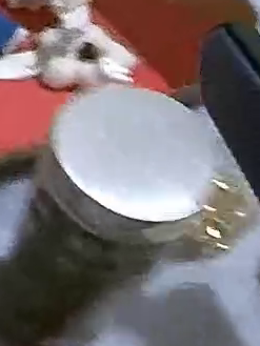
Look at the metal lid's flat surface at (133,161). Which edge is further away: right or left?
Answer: the right edge
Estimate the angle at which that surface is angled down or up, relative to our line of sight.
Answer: 38 degrees up
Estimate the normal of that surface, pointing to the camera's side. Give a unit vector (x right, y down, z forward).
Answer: (0.29, -0.57, -0.77)
